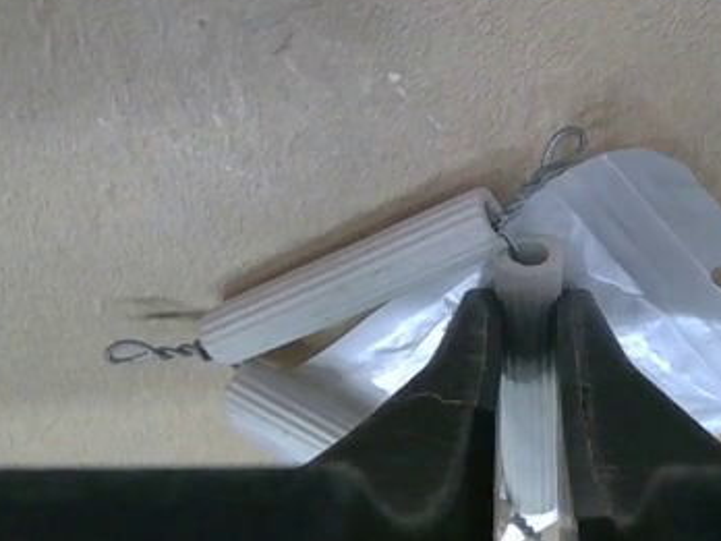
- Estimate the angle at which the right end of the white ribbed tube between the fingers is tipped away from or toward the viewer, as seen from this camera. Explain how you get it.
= Ends: right (499, 212); left (205, 348)
Axis, left to right (right, down, forward): (0.80, -0.37, -0.47)
Result: 29° toward the viewer
